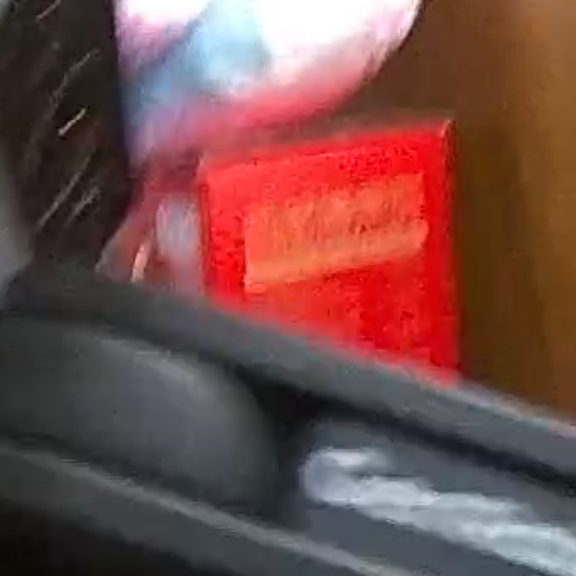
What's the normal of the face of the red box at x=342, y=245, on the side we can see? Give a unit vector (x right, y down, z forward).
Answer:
x=0.44, y=0.03, z=-0.90
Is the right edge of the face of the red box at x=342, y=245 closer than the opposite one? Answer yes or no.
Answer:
No
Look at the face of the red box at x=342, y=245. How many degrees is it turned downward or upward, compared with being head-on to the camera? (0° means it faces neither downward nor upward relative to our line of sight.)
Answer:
0 deg
